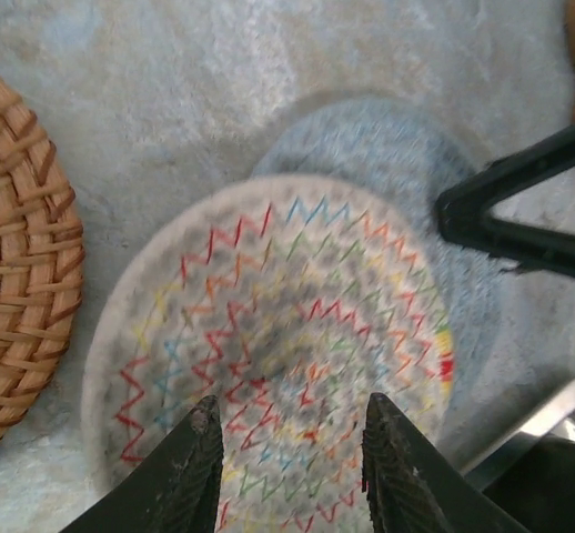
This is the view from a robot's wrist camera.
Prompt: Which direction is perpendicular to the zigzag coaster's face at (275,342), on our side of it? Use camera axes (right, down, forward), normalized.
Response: x=0.48, y=0.06, z=-0.87

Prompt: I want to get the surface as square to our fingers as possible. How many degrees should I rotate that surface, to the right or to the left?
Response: Turn it to the left by 31°

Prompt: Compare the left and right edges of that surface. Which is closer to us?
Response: The left edge

